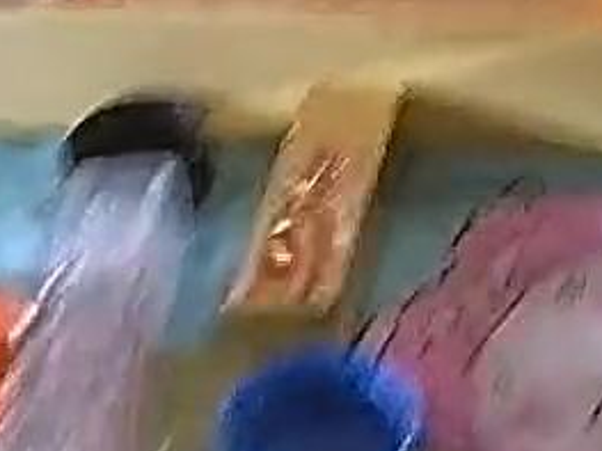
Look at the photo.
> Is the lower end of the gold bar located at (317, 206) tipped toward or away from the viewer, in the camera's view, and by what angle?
45° toward the viewer
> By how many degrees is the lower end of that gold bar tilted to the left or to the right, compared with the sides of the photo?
21° to the left
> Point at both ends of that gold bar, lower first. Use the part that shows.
(269, 335) and (366, 77)
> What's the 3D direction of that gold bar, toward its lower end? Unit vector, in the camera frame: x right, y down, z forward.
(-0.26, 0.67, -0.69)
